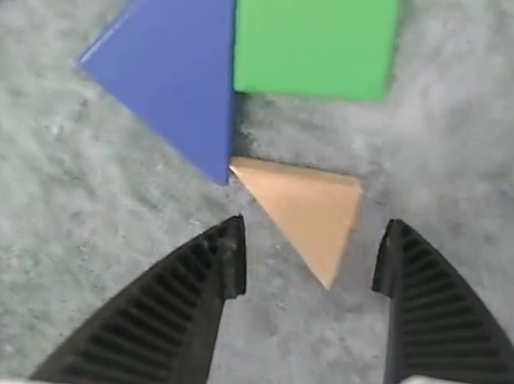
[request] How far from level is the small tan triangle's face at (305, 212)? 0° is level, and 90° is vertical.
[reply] 3 degrees
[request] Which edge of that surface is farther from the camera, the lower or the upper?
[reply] lower
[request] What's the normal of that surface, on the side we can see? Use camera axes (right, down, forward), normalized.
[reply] x=-0.01, y=0.45, z=-0.89
